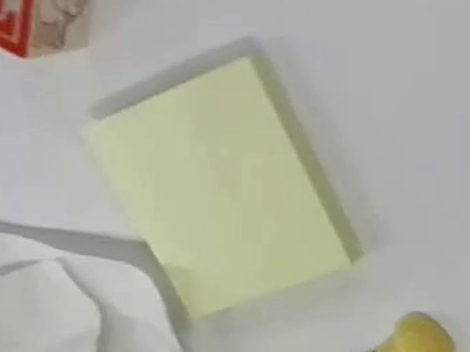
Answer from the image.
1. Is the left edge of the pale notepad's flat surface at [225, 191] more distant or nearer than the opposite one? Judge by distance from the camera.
More distant
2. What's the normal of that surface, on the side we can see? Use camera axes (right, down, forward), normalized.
[-0.50, 0.23, -0.84]
